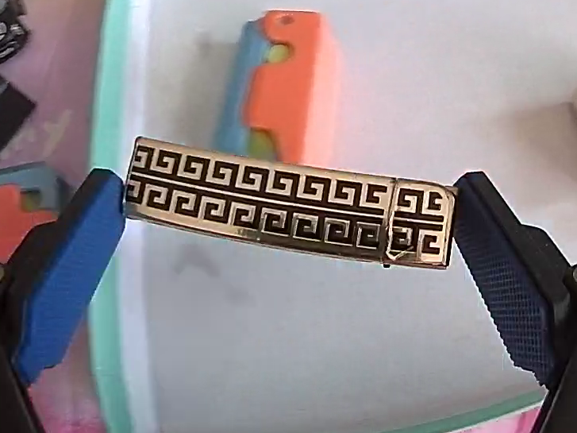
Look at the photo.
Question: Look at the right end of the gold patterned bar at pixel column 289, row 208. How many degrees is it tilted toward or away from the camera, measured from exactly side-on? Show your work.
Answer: Ends: right column 453, row 232; left column 127, row 172
Axis, left to right (right, down, forward): x=0.98, y=0.19, z=-0.08
Result: 5° toward

